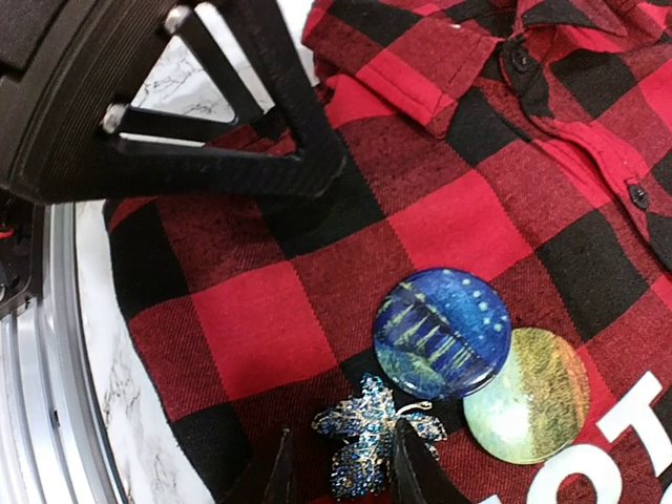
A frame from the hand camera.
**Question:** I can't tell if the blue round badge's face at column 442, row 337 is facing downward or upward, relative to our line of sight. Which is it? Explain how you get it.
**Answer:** Normal (right, down, forward): [-0.22, -0.47, -0.85]
Result: Upward.

